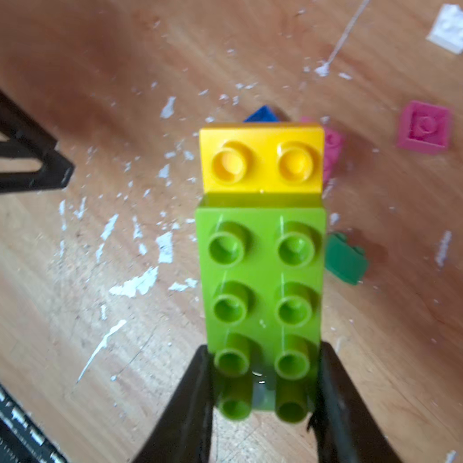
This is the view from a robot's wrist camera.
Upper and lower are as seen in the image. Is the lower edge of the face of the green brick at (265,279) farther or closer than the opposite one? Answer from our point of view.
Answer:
Farther.
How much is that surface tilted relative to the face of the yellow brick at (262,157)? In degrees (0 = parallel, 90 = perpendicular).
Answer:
2 degrees.
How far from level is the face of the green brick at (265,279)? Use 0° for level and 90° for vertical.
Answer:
26 degrees.
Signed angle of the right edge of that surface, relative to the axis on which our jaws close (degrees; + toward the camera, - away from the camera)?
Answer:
1
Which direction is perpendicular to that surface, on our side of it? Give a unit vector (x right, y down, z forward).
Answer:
(-0.14, 0.38, -0.91)
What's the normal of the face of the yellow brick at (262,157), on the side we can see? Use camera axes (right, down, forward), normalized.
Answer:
(-0.17, 0.37, -0.91)
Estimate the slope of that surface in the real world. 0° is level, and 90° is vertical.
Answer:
25 degrees.
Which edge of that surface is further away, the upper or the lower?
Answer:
The lower edge.
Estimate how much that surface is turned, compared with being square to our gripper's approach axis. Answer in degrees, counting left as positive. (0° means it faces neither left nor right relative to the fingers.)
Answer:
3
